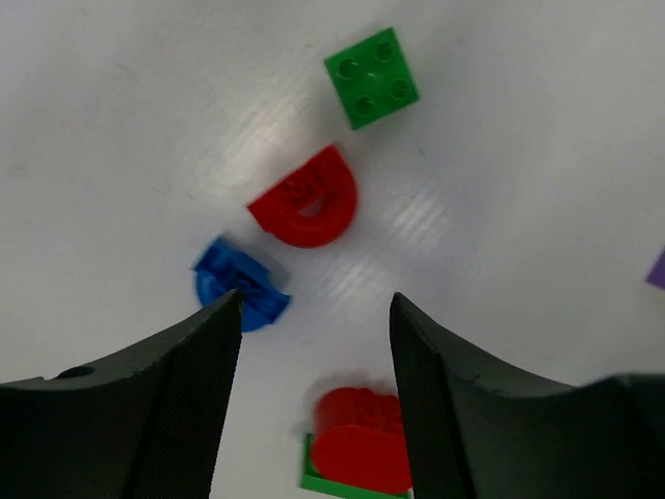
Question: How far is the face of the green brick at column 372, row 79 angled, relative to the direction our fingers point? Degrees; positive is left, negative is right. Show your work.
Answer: Normal (right, down, forward): x=0.03, y=0.27, z=-0.96
Fingers: x=0.01, y=-0.77, z=0.64
Result: -2

